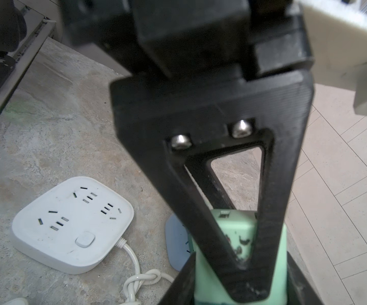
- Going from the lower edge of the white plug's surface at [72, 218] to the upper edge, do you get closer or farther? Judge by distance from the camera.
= Farther
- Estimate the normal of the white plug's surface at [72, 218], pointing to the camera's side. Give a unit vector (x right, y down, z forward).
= [0.51, -0.63, -0.59]
